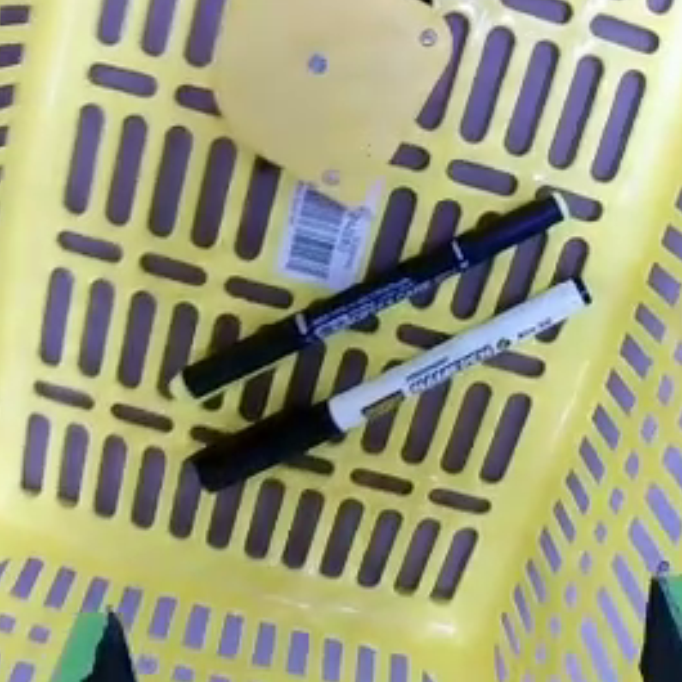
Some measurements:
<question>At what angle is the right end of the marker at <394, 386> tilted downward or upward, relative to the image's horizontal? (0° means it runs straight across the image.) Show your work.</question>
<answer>Ends: right <587, 293>; left <199, 477>
Result: upward by 25 degrees</answer>
